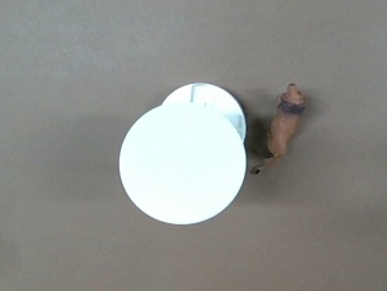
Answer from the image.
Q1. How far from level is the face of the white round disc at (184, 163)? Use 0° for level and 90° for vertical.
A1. 17°

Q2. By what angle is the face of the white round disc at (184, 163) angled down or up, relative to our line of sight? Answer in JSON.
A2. {"direction": "up", "degrees": 8}

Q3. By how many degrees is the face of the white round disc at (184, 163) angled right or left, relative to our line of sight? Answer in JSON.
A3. {"direction": "left", "degrees": 4}

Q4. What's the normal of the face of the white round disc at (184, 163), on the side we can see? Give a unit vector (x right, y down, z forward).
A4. (-0.05, -0.18, -0.98)

